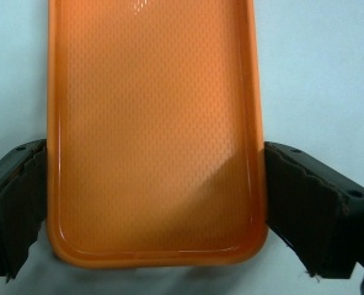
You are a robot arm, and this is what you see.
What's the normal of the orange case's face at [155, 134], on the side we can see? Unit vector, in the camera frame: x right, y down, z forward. x=0.18, y=-0.10, z=-0.98
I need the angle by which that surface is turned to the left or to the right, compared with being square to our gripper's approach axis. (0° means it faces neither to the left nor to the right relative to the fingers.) Left by 1 degree
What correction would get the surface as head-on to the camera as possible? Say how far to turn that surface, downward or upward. Turn it down by 8 degrees
